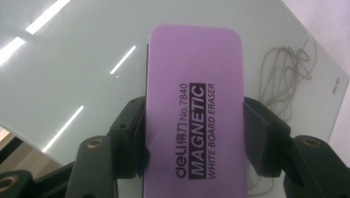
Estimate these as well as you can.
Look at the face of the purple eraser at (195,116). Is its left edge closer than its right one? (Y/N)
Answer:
Y
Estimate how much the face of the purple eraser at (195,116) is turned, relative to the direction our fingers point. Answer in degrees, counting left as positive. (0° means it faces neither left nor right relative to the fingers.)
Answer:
-8
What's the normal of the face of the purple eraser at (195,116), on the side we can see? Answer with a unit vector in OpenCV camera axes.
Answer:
(0.12, -0.16, -0.98)
